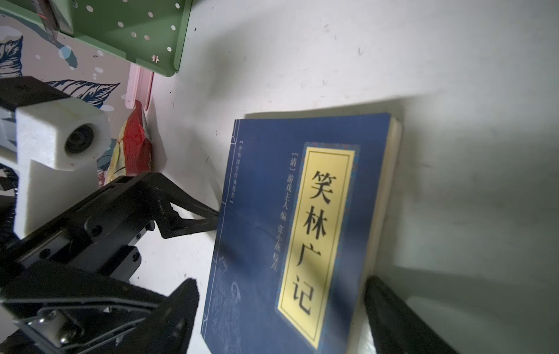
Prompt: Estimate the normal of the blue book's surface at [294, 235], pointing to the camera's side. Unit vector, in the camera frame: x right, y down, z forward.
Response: (-0.69, -0.08, -0.72)

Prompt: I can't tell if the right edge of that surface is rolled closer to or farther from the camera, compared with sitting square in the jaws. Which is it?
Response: closer

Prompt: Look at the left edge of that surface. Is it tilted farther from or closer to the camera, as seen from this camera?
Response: farther

